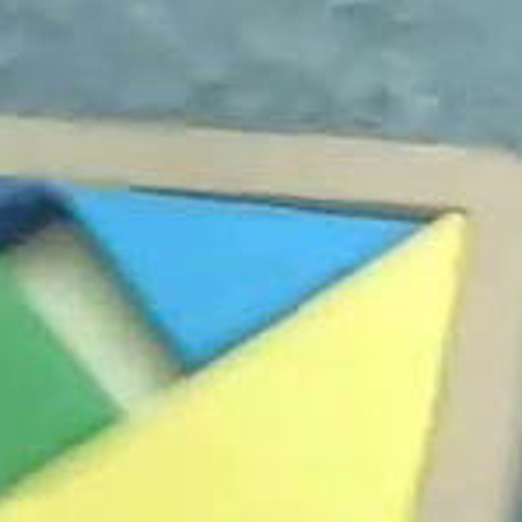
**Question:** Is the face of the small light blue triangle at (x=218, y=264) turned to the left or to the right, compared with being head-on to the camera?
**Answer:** to the left

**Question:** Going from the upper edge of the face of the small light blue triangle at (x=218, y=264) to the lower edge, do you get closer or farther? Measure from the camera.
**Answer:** closer

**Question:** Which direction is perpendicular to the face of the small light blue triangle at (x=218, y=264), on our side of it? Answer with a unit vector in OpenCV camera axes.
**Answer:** x=-0.25, y=-0.52, z=-0.82

